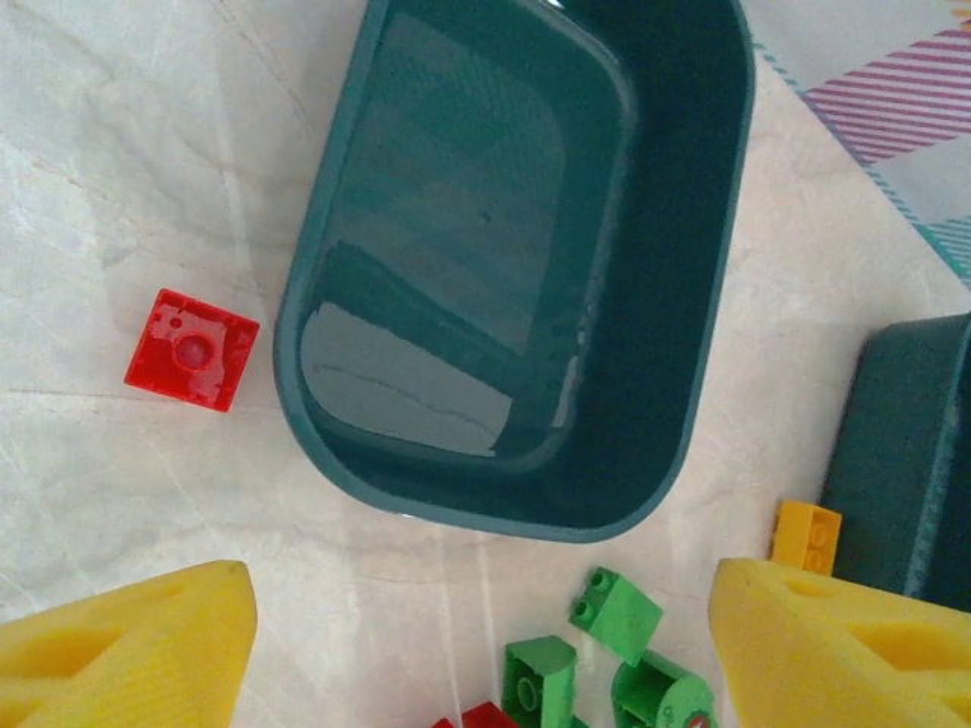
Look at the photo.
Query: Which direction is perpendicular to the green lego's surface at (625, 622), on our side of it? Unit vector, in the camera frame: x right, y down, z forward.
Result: [0.49, -0.01, -0.87]
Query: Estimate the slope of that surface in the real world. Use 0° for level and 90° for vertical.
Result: 1°
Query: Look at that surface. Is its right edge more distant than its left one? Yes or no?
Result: Yes
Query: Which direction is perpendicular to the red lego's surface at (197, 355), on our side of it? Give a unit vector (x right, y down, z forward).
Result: [0.48, -0.01, -0.88]
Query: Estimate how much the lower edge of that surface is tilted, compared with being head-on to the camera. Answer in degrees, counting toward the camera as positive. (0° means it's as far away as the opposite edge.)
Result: 1
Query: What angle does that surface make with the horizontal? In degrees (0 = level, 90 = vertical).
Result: 1°
